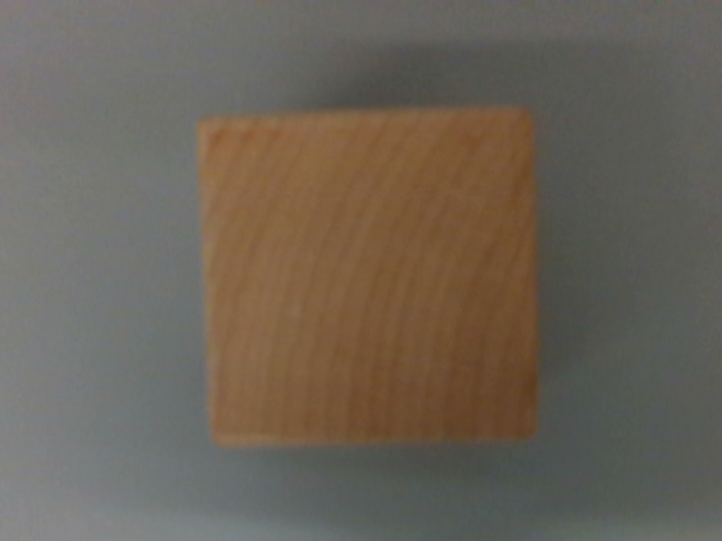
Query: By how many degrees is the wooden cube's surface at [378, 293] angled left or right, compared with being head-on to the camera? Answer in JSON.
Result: {"direction": "left", "degrees": 1}
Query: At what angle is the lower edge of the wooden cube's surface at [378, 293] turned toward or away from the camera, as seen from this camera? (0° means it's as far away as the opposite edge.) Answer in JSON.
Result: {"direction": "toward", "degrees": 2}
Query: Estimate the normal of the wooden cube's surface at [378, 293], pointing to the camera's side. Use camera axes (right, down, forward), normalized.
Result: [-0.04, -0.06, -1.00]
